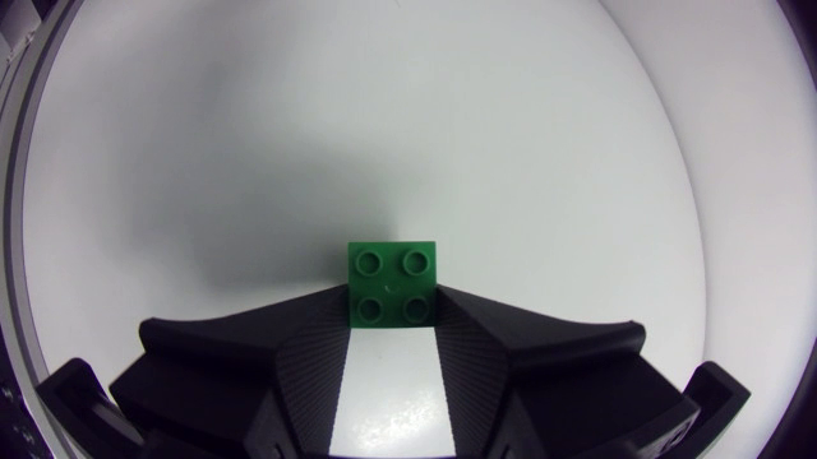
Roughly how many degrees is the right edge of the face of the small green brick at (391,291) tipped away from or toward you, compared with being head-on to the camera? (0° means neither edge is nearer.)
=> 0 degrees.
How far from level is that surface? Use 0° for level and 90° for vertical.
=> 17 degrees.
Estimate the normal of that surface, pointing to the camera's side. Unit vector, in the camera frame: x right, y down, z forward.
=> [0.06, -0.05, -1.00]
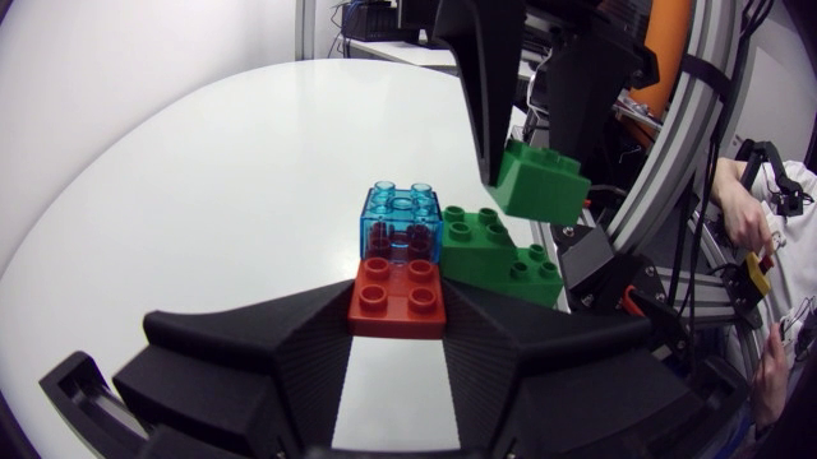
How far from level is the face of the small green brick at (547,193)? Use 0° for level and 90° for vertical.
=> 69 degrees.
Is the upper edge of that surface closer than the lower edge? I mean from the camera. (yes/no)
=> Yes.
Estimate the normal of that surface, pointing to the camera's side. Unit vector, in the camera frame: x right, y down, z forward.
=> [0.00, 0.40, -0.92]
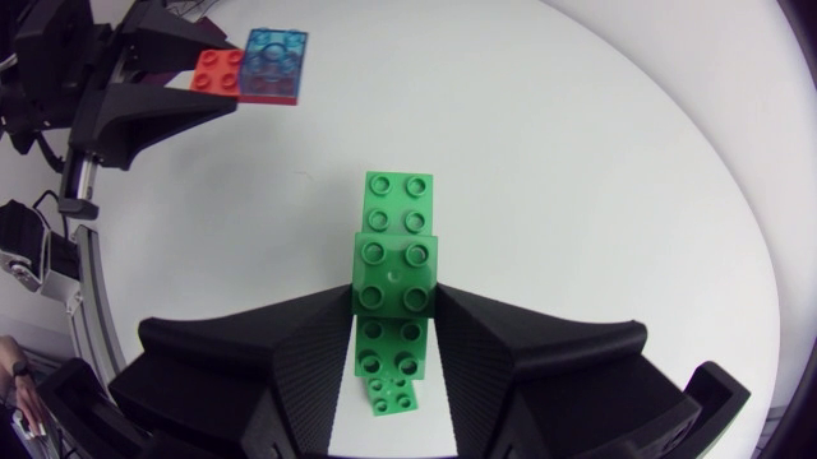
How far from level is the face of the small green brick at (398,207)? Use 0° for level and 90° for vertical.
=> 7 degrees.
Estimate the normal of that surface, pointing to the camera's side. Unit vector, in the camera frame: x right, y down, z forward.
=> [0.03, -0.23, -0.97]
